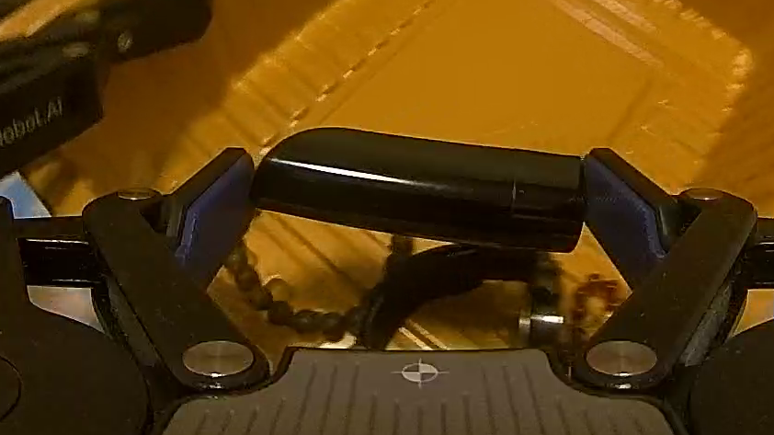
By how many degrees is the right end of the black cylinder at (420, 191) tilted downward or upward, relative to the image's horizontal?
Down by 8°.

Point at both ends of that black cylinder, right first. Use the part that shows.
(584, 212) and (256, 163)

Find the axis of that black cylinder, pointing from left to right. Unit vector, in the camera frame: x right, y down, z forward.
x=0.99, y=0.16, z=-0.02

